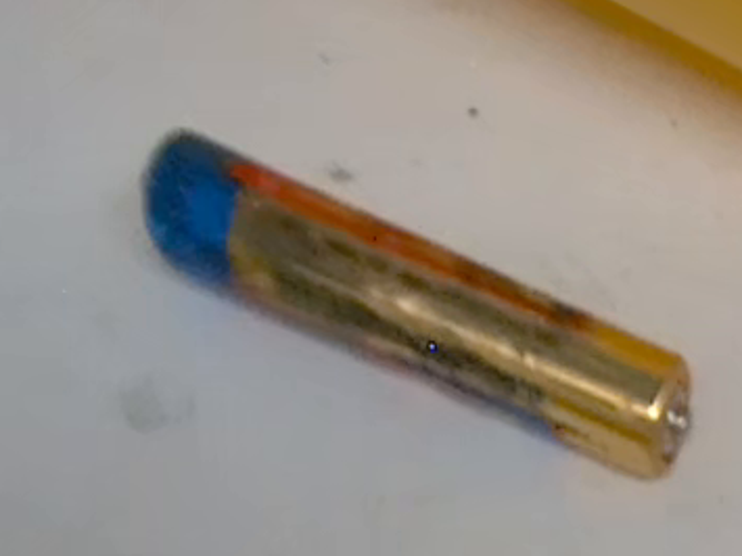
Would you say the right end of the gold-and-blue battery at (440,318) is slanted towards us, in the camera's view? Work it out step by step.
Ends: right (688,432); left (142,181)
Axis, left to right (right, down, forward): x=0.89, y=0.29, z=-0.36
Result: Yes.
